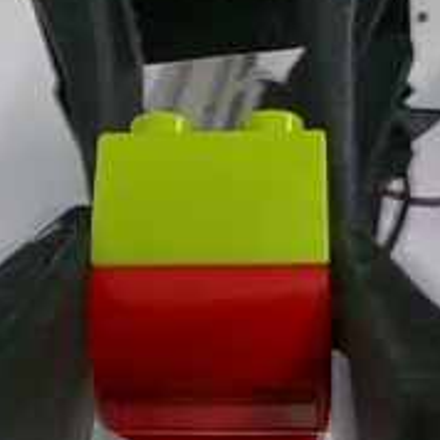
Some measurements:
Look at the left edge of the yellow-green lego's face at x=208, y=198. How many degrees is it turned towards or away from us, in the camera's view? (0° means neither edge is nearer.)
7 degrees away from us
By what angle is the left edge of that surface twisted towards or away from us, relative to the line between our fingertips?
4 degrees away from us
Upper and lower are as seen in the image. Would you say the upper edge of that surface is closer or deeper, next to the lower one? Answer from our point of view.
deeper
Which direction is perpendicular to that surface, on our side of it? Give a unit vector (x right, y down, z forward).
x=-0.11, y=-0.31, z=-0.94
